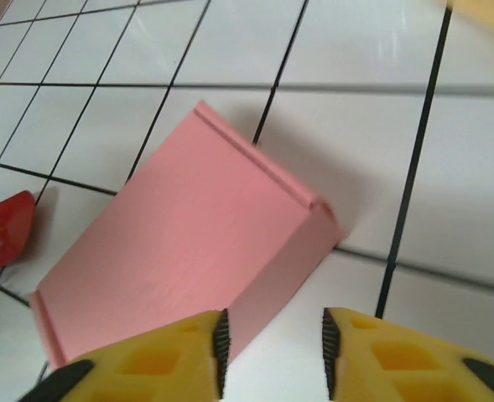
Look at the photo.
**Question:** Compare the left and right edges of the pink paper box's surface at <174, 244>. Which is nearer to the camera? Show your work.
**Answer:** Normal (right, down, forward): [-0.45, -0.34, -0.83]
Result: Right.

